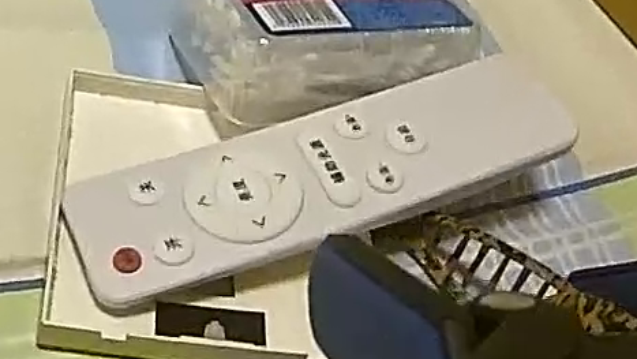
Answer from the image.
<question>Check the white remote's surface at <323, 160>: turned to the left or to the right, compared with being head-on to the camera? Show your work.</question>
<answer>Normal (right, down, forward): (0.18, -0.55, -0.81)
Result: right</answer>
